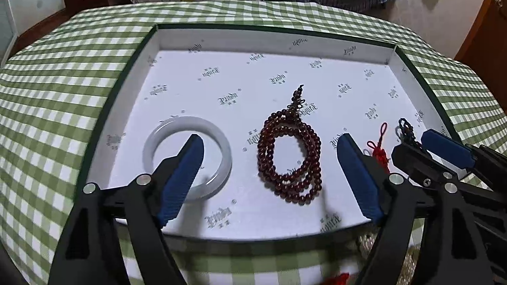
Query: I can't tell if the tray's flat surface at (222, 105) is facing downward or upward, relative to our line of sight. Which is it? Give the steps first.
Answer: Normal (right, down, forward): (0.07, -0.50, -0.86)
Result: up
